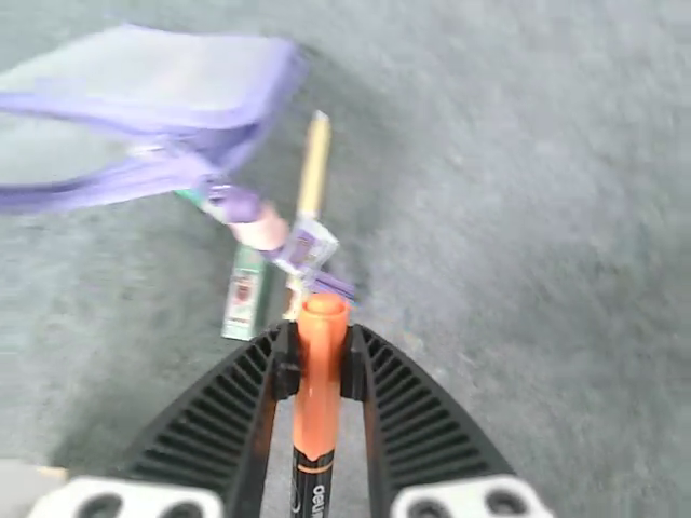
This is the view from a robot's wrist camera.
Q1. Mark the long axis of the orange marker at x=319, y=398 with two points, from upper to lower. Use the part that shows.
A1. x=328, y=293 and x=308, y=517

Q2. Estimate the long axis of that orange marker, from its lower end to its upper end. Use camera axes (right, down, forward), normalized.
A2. (0.09, -0.96, -0.25)

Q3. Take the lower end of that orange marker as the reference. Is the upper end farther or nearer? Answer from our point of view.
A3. nearer

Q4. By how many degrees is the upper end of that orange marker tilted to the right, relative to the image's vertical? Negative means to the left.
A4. 5

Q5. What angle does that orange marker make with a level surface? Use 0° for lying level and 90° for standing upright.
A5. 26 degrees

